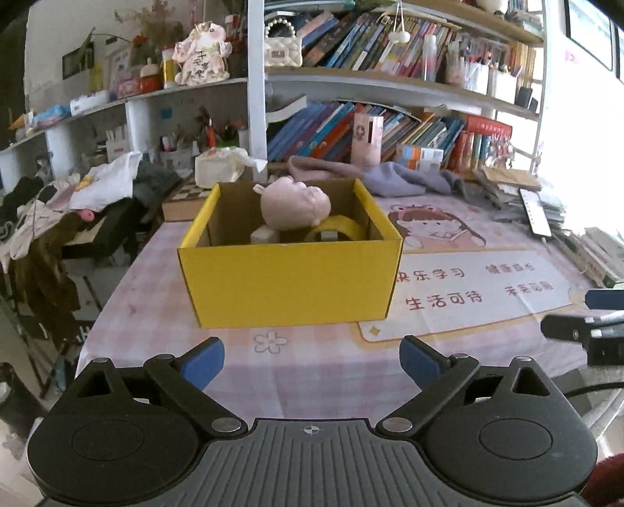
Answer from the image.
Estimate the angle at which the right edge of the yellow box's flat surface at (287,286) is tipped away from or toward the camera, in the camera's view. 3° away from the camera.
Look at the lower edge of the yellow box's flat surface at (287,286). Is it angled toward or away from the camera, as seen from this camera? Away from the camera.
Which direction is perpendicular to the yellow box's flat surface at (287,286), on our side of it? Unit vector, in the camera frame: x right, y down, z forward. x=0.11, y=0.53, z=-0.84
